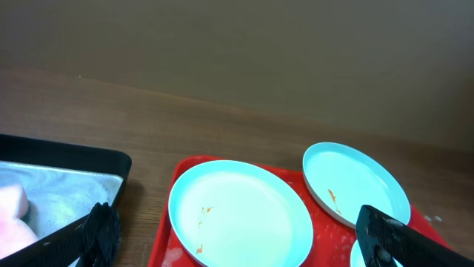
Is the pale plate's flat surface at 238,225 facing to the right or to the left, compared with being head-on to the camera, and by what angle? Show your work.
Normal (right, down, forward): [0.24, -0.83, -0.51]
Result: 18° right.
